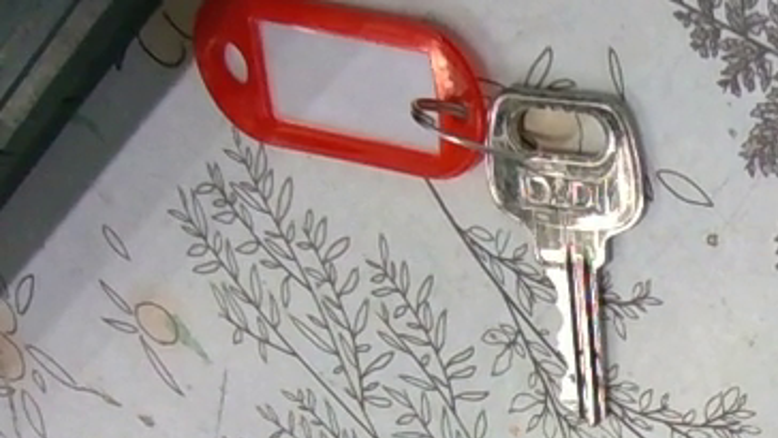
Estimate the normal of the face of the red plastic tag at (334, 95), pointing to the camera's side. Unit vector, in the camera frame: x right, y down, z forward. (-0.63, 0.17, -0.76)
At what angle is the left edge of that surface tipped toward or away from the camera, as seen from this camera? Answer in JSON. {"direction": "away", "degrees": 41}
